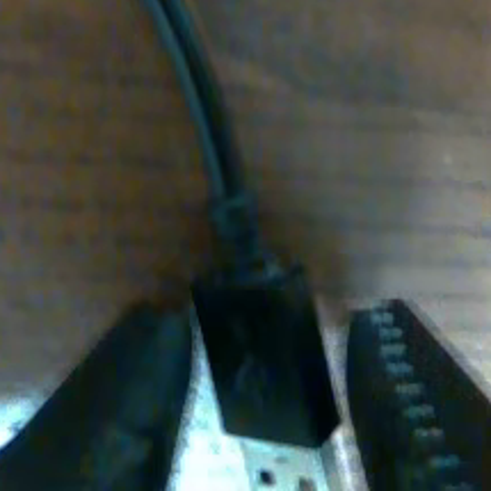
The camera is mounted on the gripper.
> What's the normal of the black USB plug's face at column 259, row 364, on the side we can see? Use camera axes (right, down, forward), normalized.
(-0.30, 0.43, -0.85)
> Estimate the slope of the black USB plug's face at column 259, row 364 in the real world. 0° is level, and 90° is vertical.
31 deg
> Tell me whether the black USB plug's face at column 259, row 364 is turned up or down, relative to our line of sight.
Down
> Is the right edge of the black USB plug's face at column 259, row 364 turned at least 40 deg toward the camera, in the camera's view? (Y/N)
N
